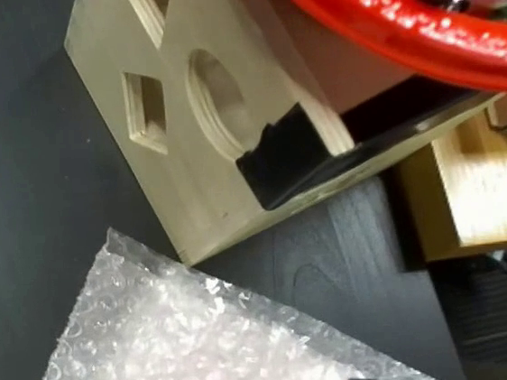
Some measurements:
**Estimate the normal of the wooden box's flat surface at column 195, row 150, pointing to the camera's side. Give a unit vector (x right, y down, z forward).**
[-0.78, 0.34, -0.53]

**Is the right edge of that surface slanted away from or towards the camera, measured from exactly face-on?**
towards the camera

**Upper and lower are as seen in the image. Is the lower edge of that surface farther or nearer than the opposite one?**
farther

